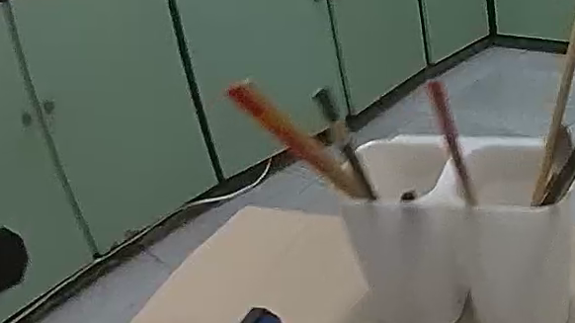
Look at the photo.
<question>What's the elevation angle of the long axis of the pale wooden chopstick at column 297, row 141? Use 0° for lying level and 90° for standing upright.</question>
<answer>59°</answer>
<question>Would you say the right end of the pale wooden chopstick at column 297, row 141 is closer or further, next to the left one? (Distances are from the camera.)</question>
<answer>further</answer>
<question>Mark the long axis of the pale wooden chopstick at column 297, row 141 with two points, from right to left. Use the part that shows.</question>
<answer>column 363, row 199 and column 233, row 82</answer>
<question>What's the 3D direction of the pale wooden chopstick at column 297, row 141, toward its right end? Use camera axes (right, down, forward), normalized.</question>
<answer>[0.69, 0.58, 0.44]</answer>
